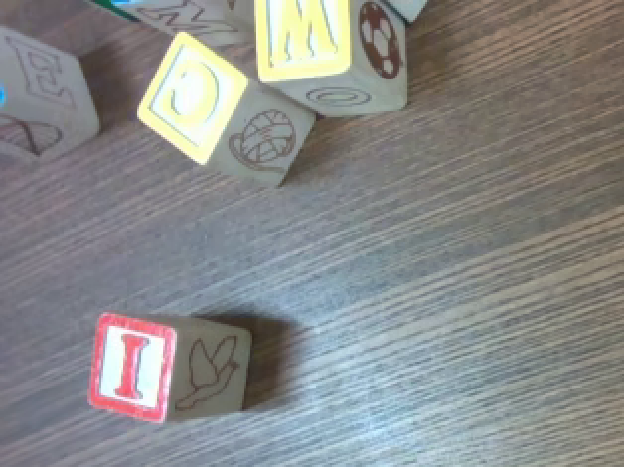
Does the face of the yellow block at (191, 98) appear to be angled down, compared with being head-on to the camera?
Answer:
No
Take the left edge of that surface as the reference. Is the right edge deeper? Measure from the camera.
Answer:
No
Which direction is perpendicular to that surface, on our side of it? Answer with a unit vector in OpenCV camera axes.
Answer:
[-0.61, -0.13, -0.78]
